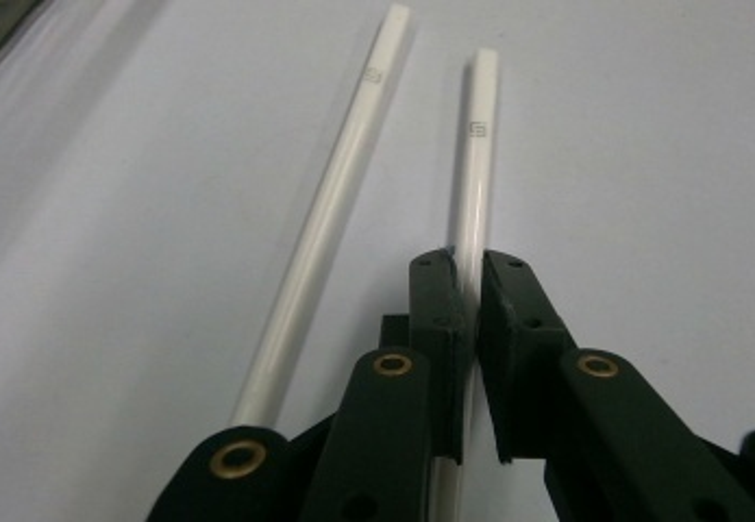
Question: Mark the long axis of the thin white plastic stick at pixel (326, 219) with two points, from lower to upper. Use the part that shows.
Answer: (249, 429) and (405, 7)

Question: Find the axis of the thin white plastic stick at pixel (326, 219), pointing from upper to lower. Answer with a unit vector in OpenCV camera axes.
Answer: (-0.27, 0.89, -0.38)

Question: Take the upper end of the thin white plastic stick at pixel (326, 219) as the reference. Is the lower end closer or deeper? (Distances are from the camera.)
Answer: closer

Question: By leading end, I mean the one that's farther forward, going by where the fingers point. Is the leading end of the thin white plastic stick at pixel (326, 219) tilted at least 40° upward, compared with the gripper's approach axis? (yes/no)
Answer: yes

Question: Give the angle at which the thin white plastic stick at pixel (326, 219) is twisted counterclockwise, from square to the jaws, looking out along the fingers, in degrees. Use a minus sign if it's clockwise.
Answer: -18

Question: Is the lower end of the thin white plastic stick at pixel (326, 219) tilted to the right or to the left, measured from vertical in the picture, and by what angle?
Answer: 20° to the left

